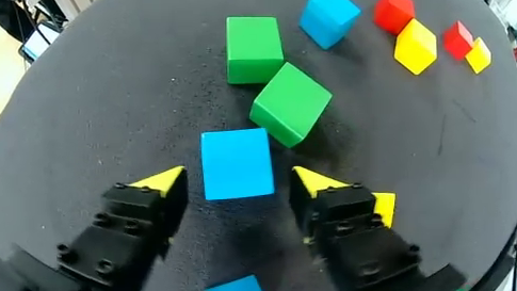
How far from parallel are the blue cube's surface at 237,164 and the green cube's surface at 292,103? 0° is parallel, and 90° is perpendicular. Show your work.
Normal (right, down, forward): x=0.09, y=-0.16, z=-0.98
Other normal: x=0.13, y=-0.15, z=-0.98
Result: 2 deg.
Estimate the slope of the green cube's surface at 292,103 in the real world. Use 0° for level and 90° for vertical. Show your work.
Normal (right, down, forward): x=0.13, y=-0.15, z=-0.98
Up: x=0.13, y=-0.19, z=-0.97
Result: 2 deg.
